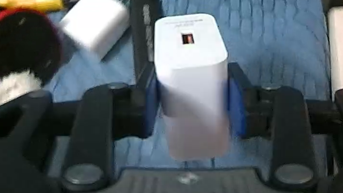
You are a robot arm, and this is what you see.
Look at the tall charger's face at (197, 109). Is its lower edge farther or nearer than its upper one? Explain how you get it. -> Normal (right, down, forward): (0.03, 0.59, -0.80)
Result: Farther.
